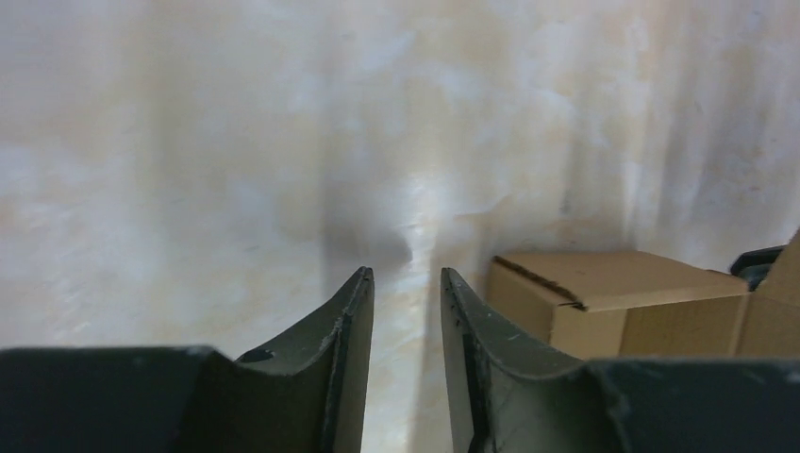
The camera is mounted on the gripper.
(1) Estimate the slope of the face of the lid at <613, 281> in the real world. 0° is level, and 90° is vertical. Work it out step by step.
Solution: Normal (right, down, forward): x=0.07, y=-0.97, z=-0.22
Up: x=0.33, y=0.20, z=-0.92
Result: 88 deg
